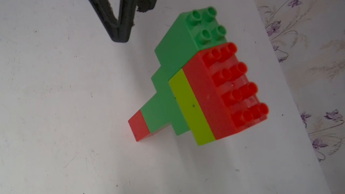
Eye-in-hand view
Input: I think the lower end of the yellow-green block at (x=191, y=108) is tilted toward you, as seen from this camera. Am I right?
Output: Yep
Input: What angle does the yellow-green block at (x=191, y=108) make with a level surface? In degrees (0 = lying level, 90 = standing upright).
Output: 3 degrees
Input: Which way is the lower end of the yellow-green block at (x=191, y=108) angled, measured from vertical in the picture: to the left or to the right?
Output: Right
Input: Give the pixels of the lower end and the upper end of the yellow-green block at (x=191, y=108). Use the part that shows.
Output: (x=207, y=143) and (x=174, y=73)
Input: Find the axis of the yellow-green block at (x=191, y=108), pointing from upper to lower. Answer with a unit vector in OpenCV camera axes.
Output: [0.44, 0.86, -0.25]
